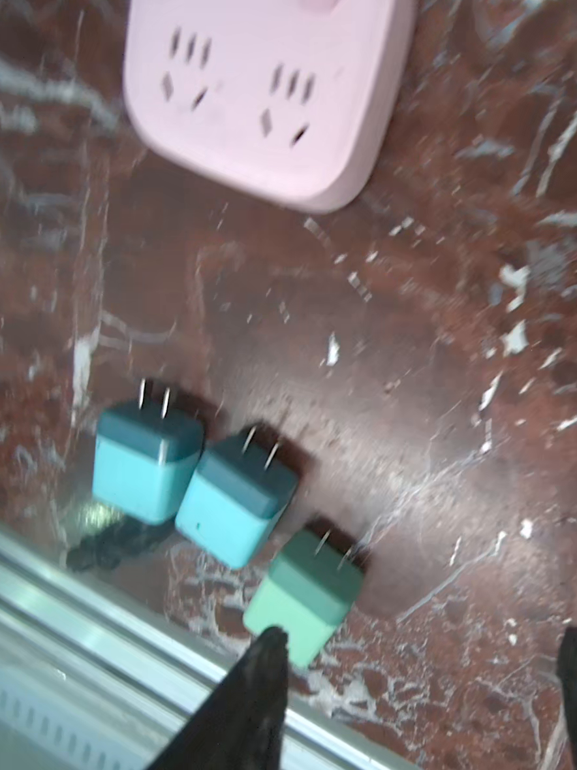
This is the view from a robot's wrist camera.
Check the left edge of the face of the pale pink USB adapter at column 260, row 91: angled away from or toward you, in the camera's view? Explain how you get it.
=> Normal (right, down, forward): [-0.46, 0.19, -0.87]
Result: away from me
